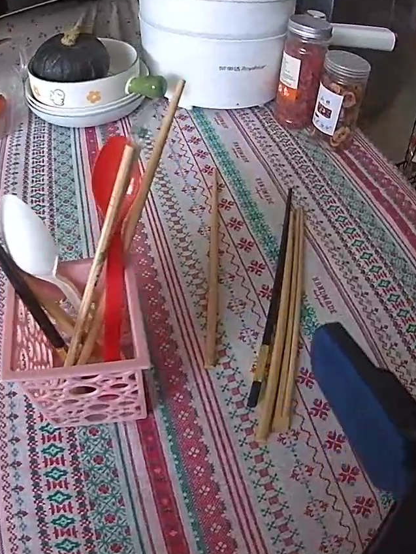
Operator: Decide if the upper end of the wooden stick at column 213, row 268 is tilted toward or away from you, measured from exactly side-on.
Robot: away
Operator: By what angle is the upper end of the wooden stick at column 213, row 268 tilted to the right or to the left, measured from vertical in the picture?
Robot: right by 1°
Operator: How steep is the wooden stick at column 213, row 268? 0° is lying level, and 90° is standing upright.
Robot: 1°
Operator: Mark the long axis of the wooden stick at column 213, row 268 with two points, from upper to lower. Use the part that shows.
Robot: column 214, row 169 and column 209, row 367
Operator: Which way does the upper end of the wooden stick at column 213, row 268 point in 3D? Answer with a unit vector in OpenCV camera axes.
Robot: (0.03, -0.79, 0.61)
